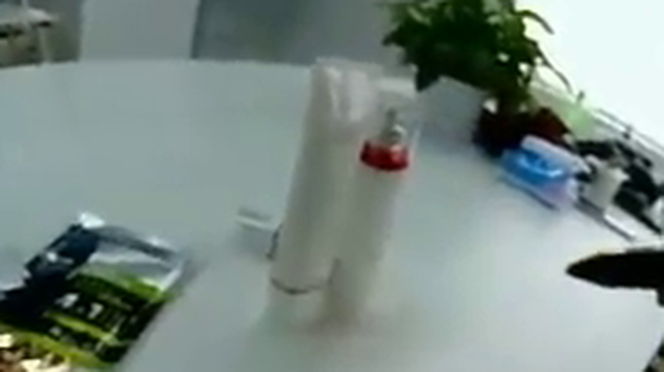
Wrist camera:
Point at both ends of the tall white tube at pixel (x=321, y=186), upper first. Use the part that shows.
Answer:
(x=352, y=62) and (x=288, y=310)
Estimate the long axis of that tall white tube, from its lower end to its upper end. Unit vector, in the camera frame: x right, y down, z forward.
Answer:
[0.25, -0.92, -0.31]
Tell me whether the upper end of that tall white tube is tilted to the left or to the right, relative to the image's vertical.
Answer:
to the right
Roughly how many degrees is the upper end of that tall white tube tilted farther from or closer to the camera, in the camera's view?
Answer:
20° closer to the camera
